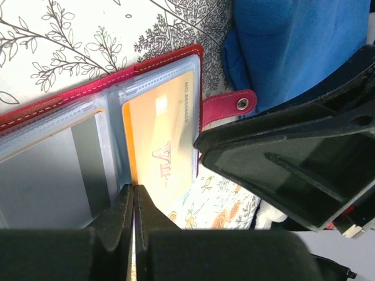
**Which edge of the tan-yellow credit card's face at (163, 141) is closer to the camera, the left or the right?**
Left.

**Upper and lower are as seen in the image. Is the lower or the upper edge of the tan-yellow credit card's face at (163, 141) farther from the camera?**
Lower.

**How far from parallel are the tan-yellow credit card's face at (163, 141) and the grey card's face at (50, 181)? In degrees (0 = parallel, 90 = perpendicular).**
3 degrees.

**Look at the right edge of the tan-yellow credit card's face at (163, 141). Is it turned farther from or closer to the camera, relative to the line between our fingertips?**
Farther.

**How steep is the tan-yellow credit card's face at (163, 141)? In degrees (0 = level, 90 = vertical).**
2 degrees.

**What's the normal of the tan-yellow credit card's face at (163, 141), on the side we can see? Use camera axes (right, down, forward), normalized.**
[0.84, 0.28, -0.47]

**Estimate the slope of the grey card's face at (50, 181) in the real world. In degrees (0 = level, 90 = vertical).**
3 degrees.

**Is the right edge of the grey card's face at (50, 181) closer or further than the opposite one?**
Further.

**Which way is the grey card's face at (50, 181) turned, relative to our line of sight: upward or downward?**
Down.

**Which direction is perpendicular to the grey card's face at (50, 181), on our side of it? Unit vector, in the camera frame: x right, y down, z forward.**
[0.84, 0.24, -0.49]

